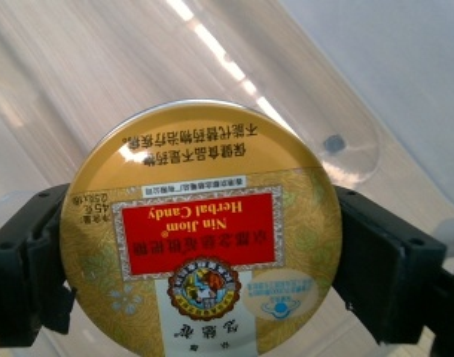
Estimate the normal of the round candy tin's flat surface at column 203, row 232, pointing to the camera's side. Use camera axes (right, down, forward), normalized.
(0.19, 0.16, -0.97)
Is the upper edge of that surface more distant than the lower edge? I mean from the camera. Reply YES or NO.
NO
